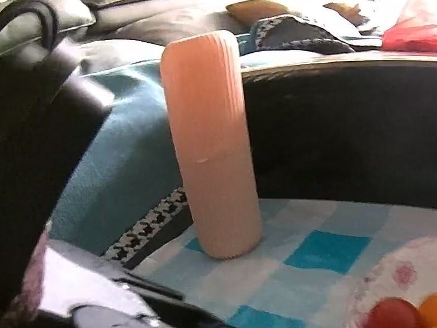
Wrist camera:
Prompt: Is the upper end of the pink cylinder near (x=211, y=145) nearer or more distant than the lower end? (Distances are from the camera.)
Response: nearer

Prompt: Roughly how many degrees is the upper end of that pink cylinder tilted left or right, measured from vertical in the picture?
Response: 10 degrees left

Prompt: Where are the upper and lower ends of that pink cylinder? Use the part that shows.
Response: (x=195, y=36) and (x=234, y=256)

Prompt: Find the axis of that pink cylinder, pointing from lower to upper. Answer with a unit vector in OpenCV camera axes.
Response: x=-0.21, y=-0.94, z=-0.28

